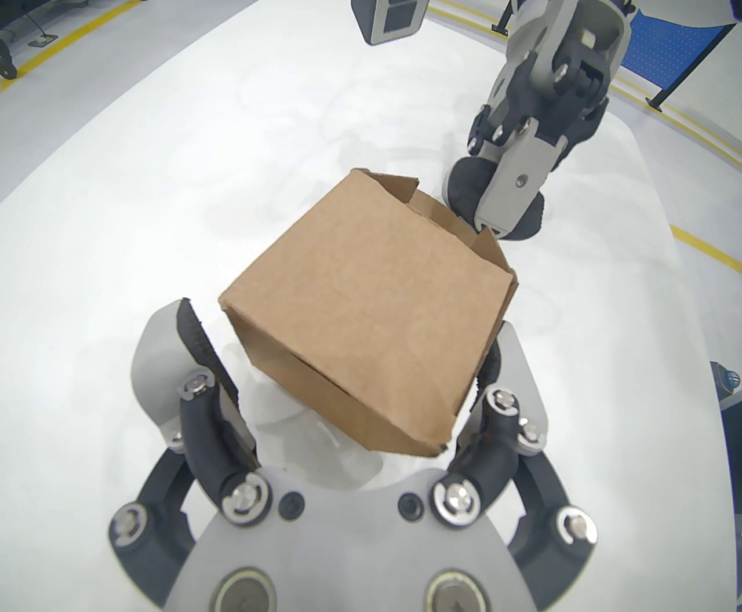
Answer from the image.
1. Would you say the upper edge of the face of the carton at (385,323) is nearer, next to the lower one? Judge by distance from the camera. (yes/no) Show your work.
Normal (right, down, forward): x=0.16, y=-0.40, z=-0.90
Result: No.
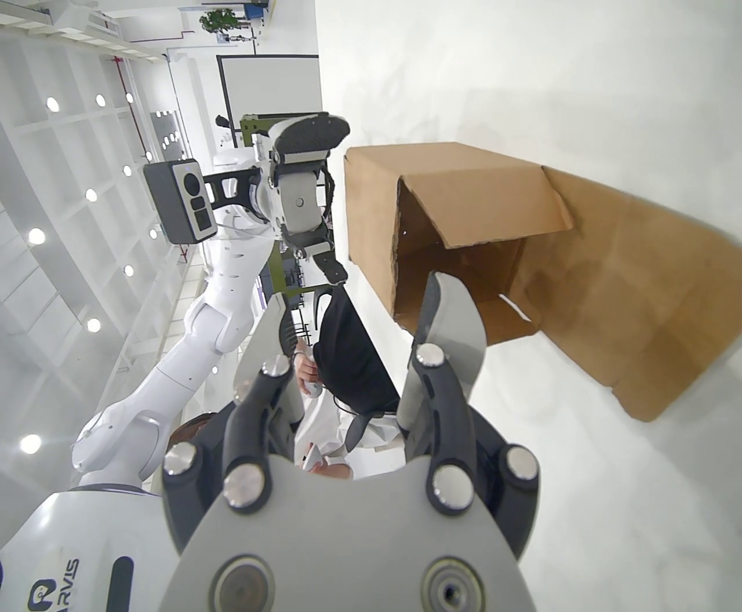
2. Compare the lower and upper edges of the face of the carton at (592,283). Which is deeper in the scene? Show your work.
Normal (right, down, forward): x=-0.94, y=0.23, z=-0.26
Result: Lower.
